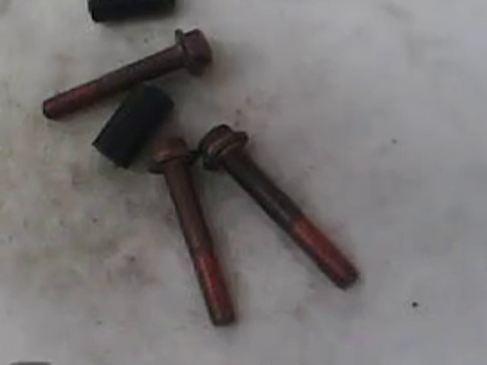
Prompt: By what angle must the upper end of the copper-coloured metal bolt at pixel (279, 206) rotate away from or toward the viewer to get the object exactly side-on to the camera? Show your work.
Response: Ends: upper (209, 132); lower (353, 284)
Axis, lower to upper (right, down, forward): [-0.64, -0.71, 0.29]
Result: turn it toward the viewer by 15°

